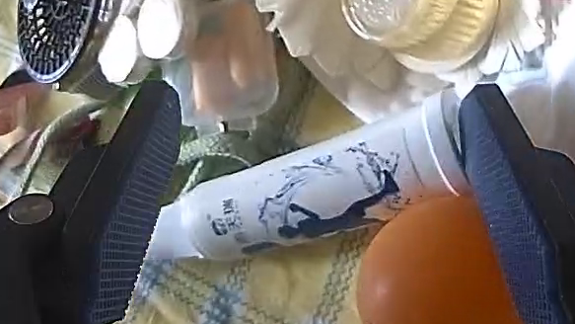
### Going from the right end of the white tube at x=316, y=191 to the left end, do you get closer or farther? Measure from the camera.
farther

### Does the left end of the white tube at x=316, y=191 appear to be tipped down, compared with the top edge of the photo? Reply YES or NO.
YES

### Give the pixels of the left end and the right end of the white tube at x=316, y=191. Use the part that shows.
x=141, y=243 and x=487, y=125

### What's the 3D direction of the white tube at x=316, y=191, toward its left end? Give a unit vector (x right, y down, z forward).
x=-0.78, y=0.30, z=0.55

